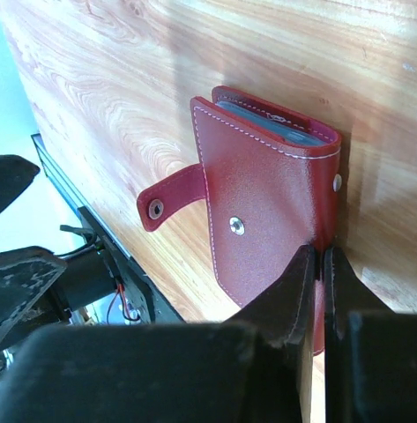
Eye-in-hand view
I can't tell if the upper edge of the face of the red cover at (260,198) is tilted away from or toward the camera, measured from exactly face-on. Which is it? Toward
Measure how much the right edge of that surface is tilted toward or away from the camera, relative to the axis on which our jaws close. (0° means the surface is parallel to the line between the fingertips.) Toward by 42 deg
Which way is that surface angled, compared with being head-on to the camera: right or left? Left
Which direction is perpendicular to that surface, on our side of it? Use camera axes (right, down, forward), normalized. (-0.82, 0.39, -0.41)
